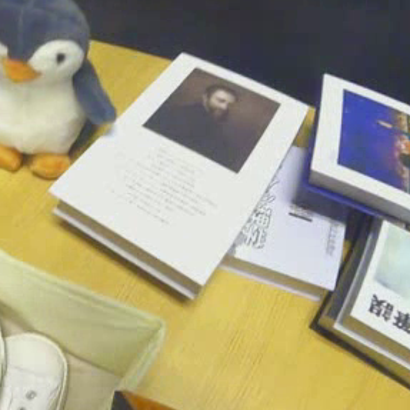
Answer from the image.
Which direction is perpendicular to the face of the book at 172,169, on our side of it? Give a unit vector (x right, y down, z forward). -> x=0.15, y=-0.57, z=-0.81
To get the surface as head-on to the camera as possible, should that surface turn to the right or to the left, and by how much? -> turn it left by 6 degrees
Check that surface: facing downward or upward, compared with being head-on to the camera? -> up
